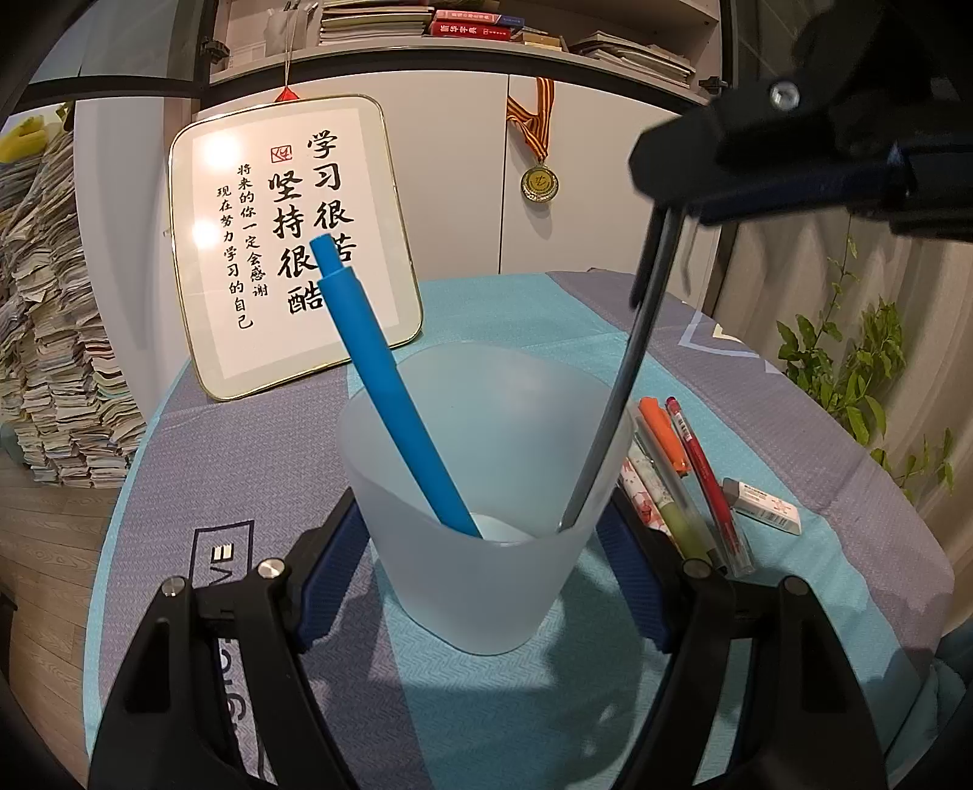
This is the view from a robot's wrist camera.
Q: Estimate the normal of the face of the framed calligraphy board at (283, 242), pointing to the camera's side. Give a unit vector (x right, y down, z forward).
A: [0.52, 0.12, -0.85]
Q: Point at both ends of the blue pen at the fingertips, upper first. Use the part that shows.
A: (320, 235) and (467, 545)
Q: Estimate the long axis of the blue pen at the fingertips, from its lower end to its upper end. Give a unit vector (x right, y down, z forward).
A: [-0.33, -0.87, -0.37]
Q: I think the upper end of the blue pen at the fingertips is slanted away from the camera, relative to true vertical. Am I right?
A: Yes.
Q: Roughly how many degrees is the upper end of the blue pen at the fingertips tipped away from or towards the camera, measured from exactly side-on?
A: 19 degrees towards.
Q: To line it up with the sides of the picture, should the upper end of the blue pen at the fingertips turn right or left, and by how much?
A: Turn it 25 degrees right.
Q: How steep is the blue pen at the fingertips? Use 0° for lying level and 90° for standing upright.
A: 64 degrees.
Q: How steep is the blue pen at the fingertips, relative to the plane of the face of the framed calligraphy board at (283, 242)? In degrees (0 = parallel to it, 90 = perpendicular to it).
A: 2 degrees.
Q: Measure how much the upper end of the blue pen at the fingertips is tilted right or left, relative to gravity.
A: 18 degrees left.
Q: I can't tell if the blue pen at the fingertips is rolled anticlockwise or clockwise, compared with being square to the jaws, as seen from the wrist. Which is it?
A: Anticlockwise.
